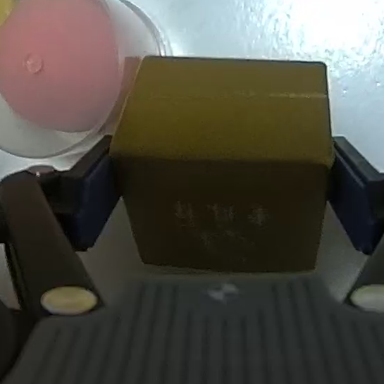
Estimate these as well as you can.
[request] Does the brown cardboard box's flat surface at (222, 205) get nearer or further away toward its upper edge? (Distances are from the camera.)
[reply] nearer
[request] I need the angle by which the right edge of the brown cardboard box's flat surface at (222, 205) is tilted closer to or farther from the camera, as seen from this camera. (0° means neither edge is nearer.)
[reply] 5° closer
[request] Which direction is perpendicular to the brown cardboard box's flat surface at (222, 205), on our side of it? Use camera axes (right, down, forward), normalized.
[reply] [-0.10, 0.77, -0.63]
